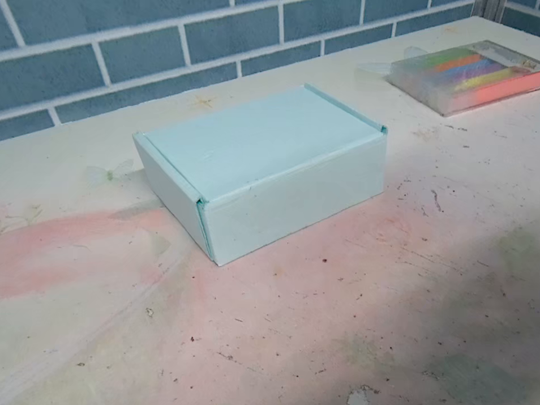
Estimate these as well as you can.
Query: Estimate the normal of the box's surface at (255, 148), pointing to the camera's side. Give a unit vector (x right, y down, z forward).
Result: (-0.07, -0.85, -0.52)
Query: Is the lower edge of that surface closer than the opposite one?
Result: Yep.
